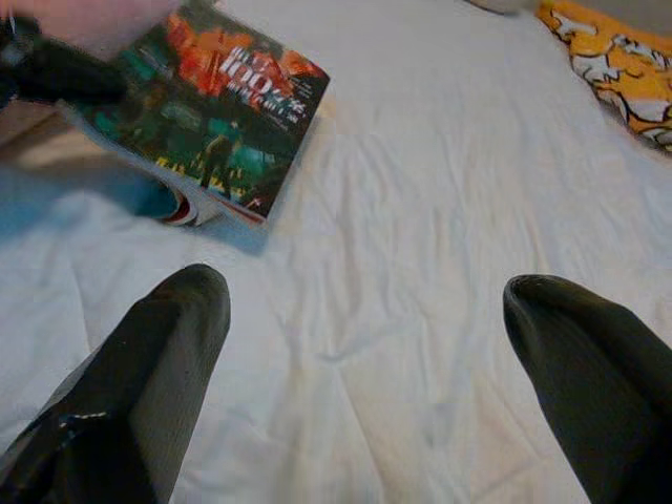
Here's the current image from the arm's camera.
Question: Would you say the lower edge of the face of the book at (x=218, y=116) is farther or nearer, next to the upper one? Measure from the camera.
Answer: nearer

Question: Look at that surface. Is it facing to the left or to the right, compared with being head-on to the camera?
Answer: right

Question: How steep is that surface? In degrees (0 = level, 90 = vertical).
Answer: 16 degrees

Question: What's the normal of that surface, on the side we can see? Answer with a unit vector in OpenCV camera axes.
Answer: [0.44, -0.46, -0.77]

